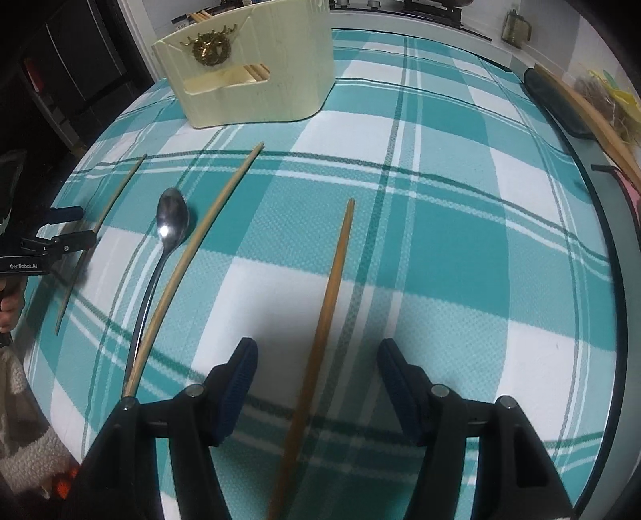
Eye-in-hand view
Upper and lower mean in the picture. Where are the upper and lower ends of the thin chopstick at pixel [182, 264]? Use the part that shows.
[263, 143] and [129, 399]
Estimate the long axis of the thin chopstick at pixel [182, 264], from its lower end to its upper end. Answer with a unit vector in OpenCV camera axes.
[0.36, -0.86, 0.37]
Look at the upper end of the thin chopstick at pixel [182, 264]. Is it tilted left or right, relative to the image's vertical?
right
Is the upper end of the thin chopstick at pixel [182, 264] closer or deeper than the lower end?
deeper
